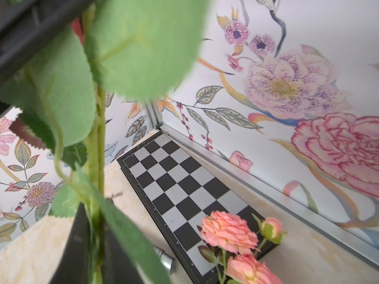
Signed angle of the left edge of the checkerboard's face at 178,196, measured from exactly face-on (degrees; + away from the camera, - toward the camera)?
10
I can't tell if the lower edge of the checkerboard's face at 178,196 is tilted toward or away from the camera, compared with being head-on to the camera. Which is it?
toward the camera
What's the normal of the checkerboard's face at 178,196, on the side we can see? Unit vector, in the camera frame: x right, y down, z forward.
[-0.13, -0.68, -0.72]
